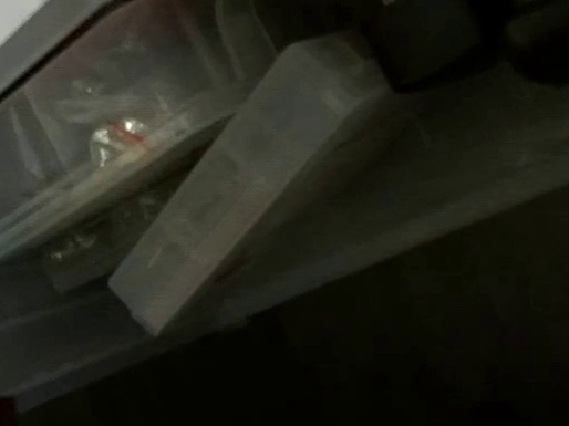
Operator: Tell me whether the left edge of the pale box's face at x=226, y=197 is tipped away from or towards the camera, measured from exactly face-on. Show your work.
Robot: Normal (right, down, forward): (-0.37, 0.18, -0.91)
Result: away from the camera
